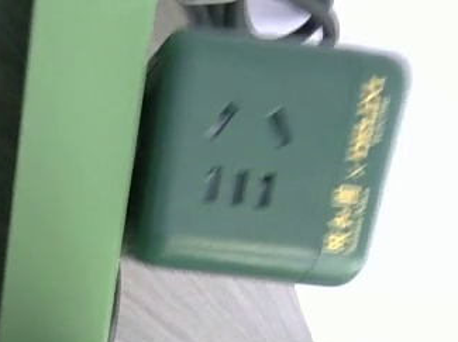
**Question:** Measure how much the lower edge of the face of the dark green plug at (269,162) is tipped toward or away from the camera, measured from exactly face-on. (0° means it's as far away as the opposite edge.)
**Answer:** 6° toward the camera

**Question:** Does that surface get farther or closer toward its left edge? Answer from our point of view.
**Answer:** Closer

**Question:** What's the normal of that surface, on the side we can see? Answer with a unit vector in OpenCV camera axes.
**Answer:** x=0.24, y=-0.09, z=-0.97

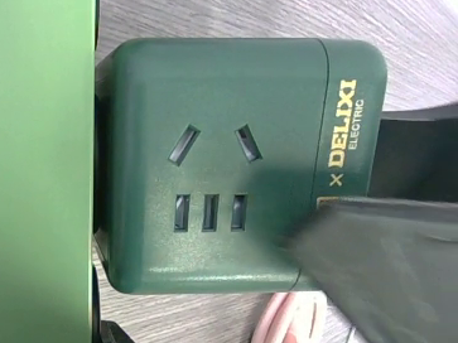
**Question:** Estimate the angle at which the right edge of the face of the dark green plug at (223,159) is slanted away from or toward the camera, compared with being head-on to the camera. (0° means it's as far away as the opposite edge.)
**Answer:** 15° away from the camera

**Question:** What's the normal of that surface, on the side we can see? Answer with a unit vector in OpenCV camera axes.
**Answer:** x=0.27, y=0.10, z=-0.96

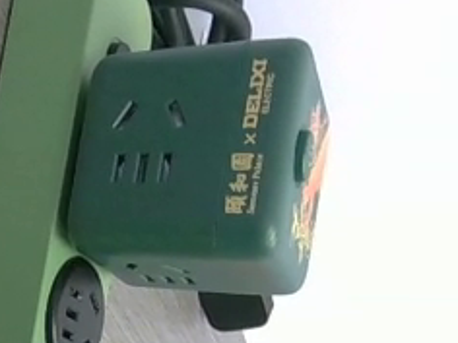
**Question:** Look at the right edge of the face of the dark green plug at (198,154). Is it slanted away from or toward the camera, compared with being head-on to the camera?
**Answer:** Toward the camera

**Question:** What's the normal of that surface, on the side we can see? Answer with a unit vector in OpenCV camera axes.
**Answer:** x=-0.24, y=-0.35, z=-0.91

